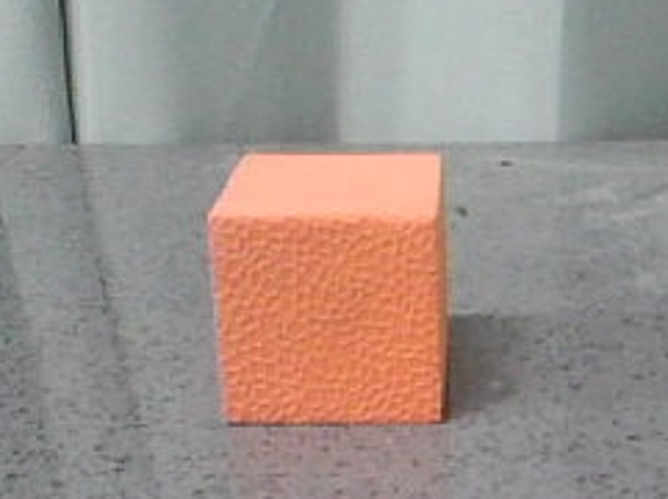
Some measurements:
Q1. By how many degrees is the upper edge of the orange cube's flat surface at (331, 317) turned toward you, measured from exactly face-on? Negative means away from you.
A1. 21

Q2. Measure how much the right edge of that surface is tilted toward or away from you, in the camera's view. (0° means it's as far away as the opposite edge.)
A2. toward me by 6 degrees

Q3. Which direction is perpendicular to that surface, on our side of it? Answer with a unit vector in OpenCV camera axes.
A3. [-0.10, 0.32, -0.94]

